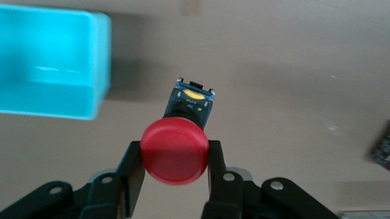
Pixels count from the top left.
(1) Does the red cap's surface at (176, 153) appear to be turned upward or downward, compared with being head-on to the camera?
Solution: down
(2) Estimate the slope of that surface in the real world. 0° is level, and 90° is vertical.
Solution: 3 degrees
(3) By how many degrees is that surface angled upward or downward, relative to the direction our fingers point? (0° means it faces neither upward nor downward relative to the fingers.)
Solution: down by 7 degrees
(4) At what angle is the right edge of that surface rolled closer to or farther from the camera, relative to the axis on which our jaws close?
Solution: closer by 1 degree
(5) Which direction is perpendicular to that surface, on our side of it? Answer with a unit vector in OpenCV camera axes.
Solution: (-0.01, 0.39, -0.92)
